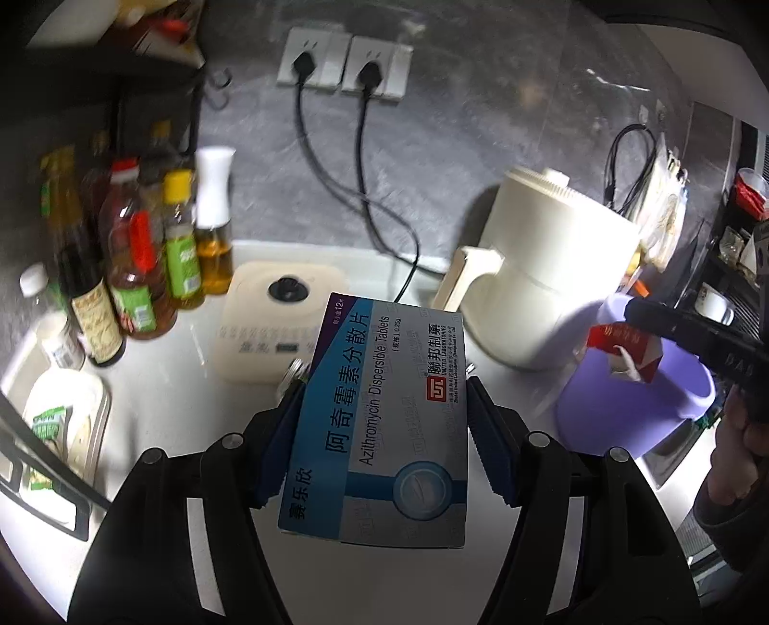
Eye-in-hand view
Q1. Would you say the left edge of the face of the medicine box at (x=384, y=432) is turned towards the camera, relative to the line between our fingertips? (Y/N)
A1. Y

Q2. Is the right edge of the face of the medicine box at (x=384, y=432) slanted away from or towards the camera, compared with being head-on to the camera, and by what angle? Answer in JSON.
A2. {"direction": "away", "degrees": 10}

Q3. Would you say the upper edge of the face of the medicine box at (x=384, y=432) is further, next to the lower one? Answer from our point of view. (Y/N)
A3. Y

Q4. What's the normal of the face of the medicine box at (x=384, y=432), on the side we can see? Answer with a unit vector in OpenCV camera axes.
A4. (0.16, -0.62, -0.77)

